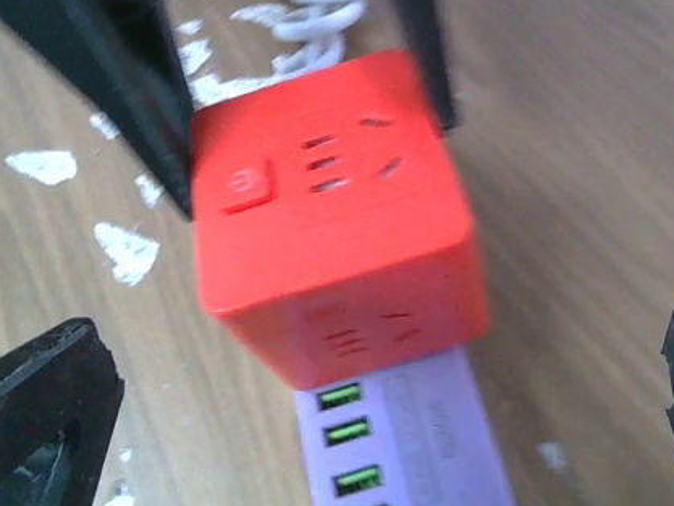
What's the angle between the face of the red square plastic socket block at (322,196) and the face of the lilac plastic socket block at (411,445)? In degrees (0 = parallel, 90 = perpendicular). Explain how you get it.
Normal (right, down, forward): [-0.23, -0.41, -0.88]
Other normal: [-0.19, -0.41, -0.89]
Result: 2°
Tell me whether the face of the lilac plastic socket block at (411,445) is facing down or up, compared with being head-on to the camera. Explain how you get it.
Normal (right, down, forward): [-0.19, -0.41, -0.89]
Result: Up
